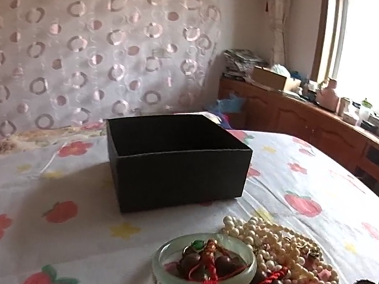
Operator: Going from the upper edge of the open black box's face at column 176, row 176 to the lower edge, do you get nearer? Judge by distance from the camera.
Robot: No
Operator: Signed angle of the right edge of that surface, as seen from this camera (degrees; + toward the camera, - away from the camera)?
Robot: -18
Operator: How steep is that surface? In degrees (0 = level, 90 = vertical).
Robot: 90 deg
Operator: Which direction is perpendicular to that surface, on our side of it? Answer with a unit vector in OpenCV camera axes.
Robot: x=0.31, y=0.37, z=-0.87
